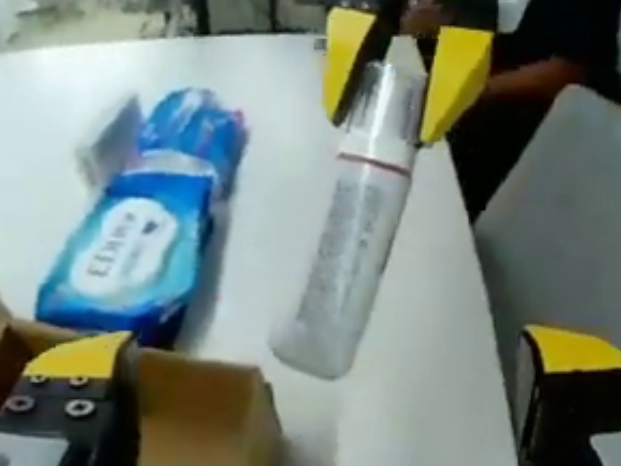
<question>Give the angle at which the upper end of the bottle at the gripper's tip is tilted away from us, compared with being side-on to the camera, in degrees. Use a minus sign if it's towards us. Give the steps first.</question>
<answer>Ends: upper (x=403, y=67); lower (x=311, y=373)
Axis, lower to upper (right, down, forward): x=0.30, y=-0.95, z=0.00
Result: 3</answer>
